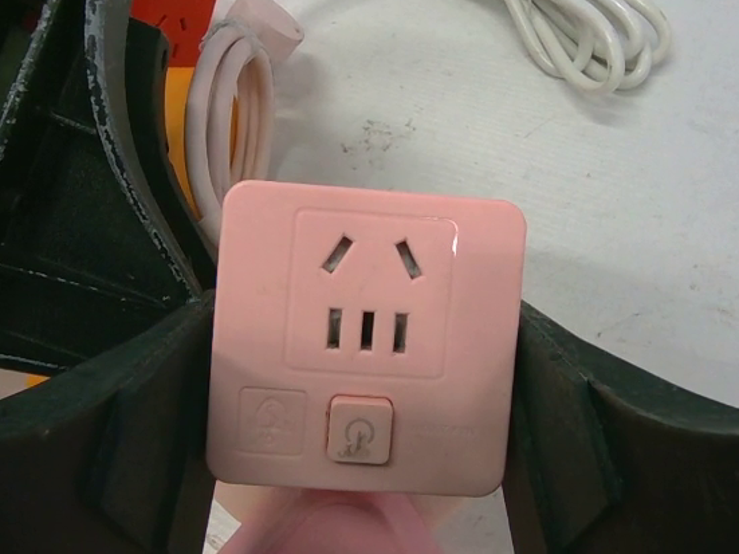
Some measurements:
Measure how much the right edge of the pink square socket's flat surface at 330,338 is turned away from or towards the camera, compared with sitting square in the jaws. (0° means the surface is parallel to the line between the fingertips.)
Away by 1 degree
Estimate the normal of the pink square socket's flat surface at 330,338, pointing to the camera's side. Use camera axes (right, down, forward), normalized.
(0.03, 0.04, -1.00)
